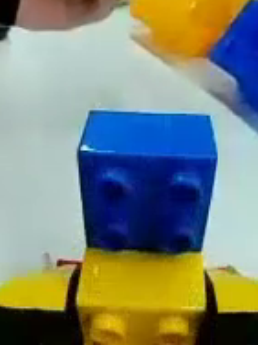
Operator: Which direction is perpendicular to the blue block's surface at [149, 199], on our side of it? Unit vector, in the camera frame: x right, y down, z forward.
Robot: (-0.07, 0.57, -0.82)
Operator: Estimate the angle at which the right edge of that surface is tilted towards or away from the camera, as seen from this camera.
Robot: towards by 2 degrees
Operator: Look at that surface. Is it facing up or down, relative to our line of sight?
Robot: down
